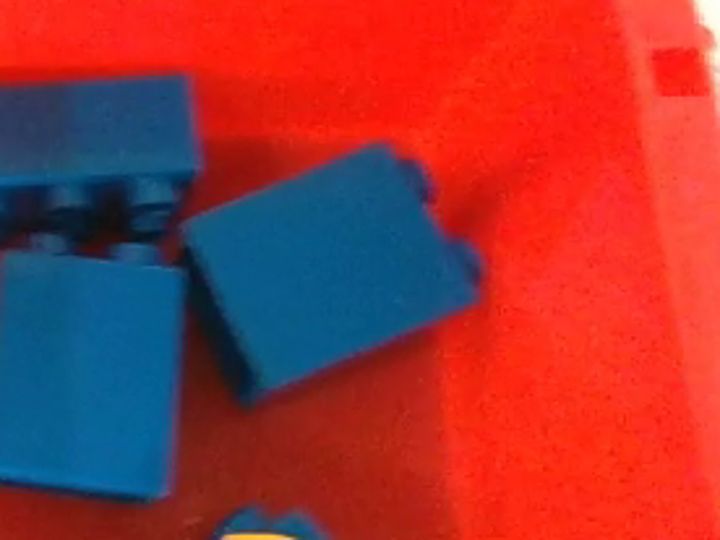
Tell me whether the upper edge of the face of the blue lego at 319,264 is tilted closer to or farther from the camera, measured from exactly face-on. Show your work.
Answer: Normal (right, down, forward): (0.24, -0.27, -0.93)
Result: farther
